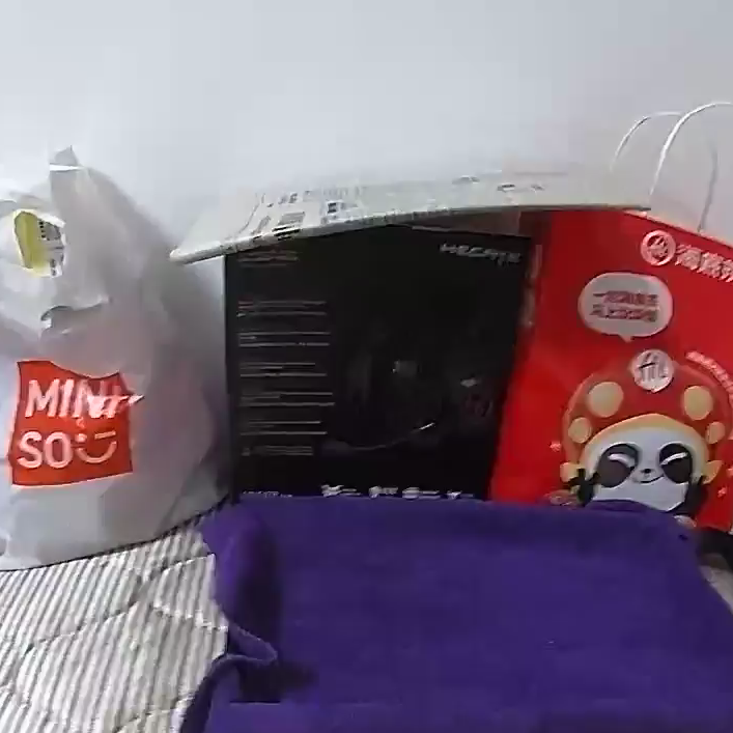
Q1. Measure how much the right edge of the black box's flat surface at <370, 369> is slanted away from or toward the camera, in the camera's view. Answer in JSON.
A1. {"direction": "away", "degrees": 5}

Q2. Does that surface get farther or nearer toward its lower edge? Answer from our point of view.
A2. Farther

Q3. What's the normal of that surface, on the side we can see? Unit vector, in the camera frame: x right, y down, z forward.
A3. (0.07, 0.27, -0.96)

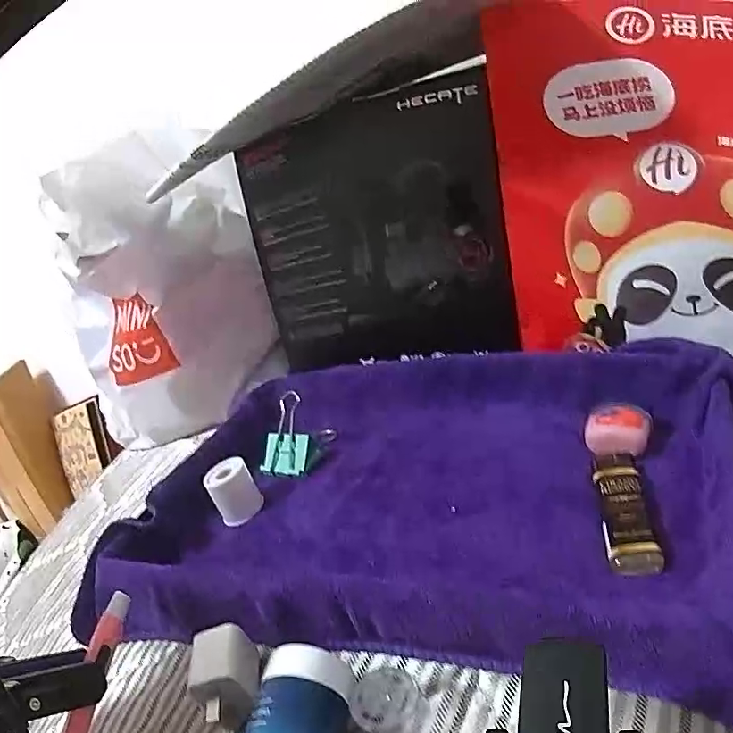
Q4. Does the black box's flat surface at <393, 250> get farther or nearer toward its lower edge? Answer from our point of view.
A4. Farther

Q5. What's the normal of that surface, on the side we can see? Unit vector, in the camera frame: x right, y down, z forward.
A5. (-0.46, 0.41, -0.79)

